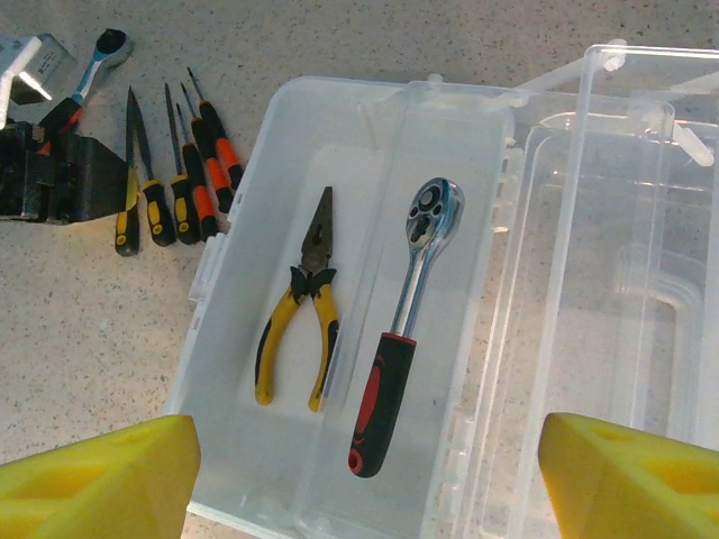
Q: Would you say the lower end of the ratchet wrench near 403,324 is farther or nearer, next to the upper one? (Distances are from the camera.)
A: nearer
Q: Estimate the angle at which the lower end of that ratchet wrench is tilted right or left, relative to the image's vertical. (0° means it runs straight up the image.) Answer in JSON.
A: {"direction": "left", "degrees": 16}
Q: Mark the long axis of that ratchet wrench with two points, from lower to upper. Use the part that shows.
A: 359,476 and 444,178
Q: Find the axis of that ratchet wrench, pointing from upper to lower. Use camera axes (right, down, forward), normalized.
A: [-0.29, 0.93, -0.23]
